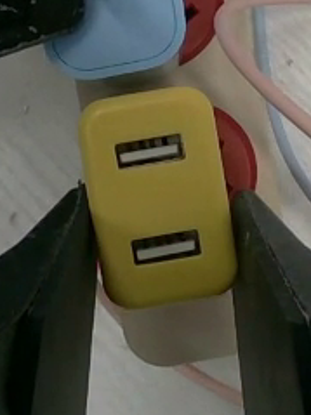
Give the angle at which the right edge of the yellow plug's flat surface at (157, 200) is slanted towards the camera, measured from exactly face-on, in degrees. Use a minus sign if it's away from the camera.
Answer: 0
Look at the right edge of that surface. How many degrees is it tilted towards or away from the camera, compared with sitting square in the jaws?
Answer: away from the camera by 2 degrees
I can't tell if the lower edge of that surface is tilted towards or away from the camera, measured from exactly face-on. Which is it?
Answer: away from the camera
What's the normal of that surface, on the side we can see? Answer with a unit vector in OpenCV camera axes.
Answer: (0.00, 0.15, -0.99)
